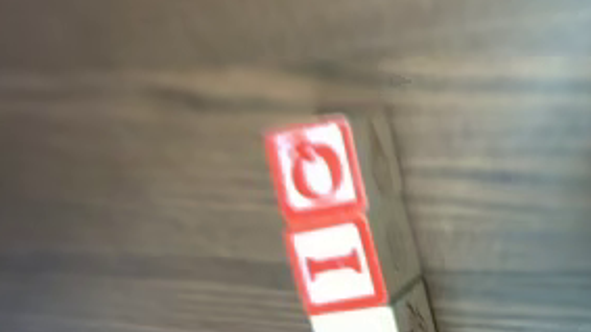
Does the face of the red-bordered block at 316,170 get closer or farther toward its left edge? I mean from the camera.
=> farther
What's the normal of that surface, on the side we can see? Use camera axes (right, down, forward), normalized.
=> (-0.51, 0.15, -0.85)
